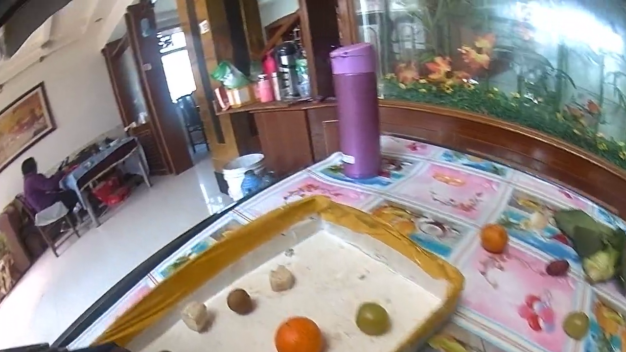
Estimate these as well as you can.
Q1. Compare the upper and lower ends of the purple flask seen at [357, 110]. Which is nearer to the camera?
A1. The upper end

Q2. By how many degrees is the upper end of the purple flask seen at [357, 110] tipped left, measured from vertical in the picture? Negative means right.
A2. 6

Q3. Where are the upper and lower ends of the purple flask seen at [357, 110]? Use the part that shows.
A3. [349, 44] and [363, 178]

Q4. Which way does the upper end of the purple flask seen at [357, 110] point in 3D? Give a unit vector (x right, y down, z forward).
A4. [-0.16, -0.92, -0.35]

